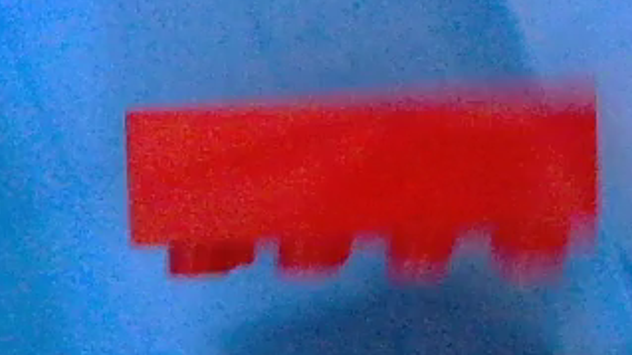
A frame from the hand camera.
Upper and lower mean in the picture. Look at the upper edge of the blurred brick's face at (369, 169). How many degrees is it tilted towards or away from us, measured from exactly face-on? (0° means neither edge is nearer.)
Towards by 2°.
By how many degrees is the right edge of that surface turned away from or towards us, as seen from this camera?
0°.
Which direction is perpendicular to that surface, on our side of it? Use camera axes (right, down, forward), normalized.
[-0.07, 0.04, -1.00]
